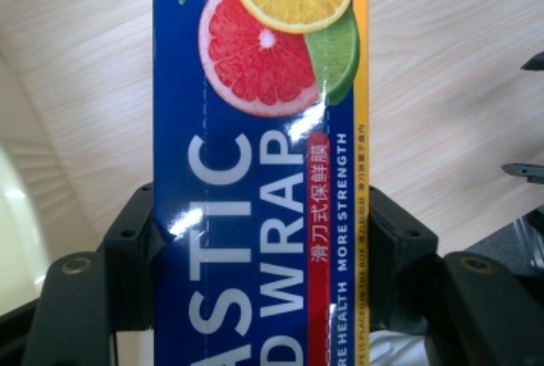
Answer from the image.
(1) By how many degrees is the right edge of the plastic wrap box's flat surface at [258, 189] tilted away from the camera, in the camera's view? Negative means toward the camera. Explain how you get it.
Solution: Normal (right, down, forward): x=0.16, y=-0.01, z=-0.99
Result: 7
